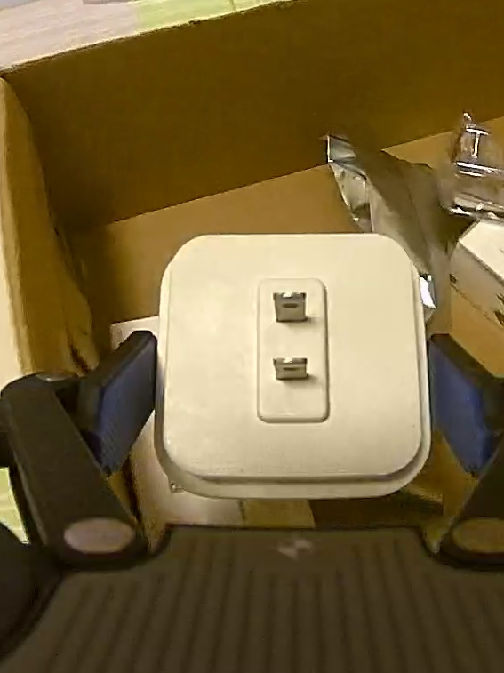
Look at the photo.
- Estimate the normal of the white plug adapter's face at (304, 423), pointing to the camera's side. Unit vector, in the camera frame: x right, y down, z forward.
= [-0.07, -0.25, -0.97]
